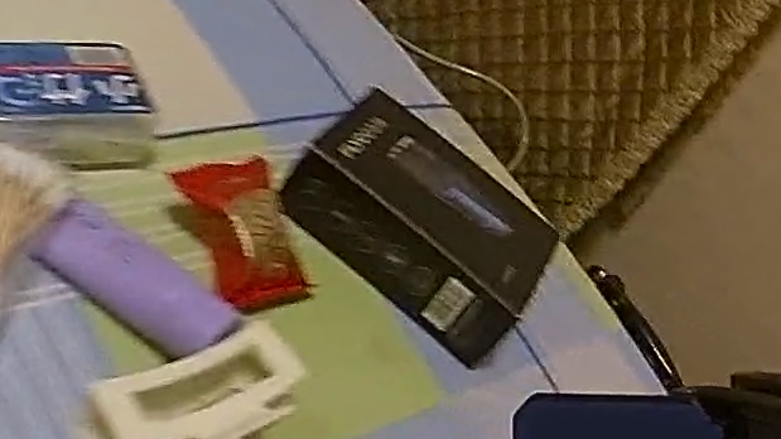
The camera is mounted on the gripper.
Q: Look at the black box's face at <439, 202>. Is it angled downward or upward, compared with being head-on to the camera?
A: upward
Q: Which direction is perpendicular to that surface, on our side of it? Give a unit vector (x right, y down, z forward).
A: [0.46, -0.65, -0.61]
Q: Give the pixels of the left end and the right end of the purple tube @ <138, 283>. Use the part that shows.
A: <51, 218> and <224, 349>
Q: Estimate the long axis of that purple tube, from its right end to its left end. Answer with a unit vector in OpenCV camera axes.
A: [-0.82, -0.52, 0.22]
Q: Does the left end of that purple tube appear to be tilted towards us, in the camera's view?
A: nope
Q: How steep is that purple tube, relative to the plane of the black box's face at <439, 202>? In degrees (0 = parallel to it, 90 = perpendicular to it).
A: 10 degrees
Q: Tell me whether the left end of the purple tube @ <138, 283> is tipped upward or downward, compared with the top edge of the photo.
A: upward
